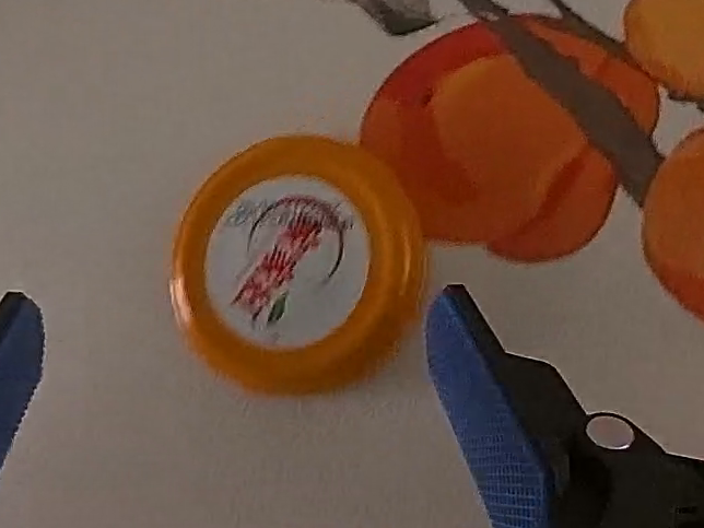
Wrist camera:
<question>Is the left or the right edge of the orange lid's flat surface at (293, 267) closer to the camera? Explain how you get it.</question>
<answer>Normal (right, down, forward): [-0.23, -0.15, -0.96]
Result: the right edge</answer>
